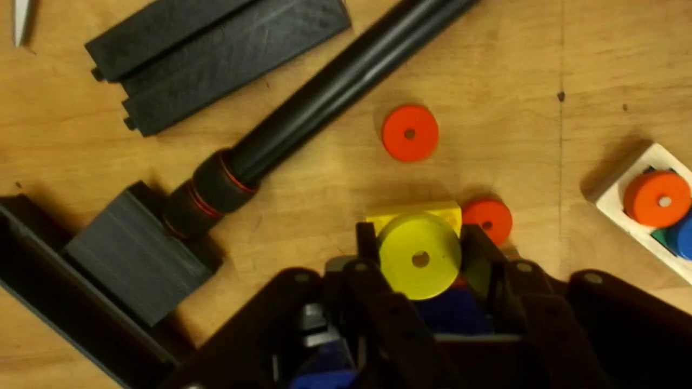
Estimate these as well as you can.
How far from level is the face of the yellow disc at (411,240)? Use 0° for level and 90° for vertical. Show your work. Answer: Normal (right, down, forward): x=-0.01, y=0.17, z=-0.99
Up: x=-0.03, y=0.30, z=-0.95
Result: 8 degrees
